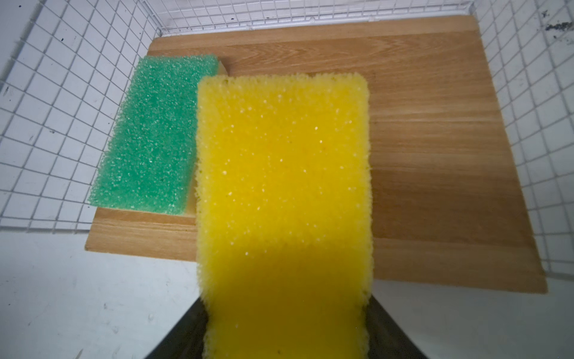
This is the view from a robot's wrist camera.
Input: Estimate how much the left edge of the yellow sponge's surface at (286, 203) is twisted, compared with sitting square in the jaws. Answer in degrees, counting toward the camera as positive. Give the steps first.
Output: Normal (right, down, forward): [-0.04, -0.03, -1.00]
Line between the fingertips: [1.00, 0.00, 0.01]
Result: -3
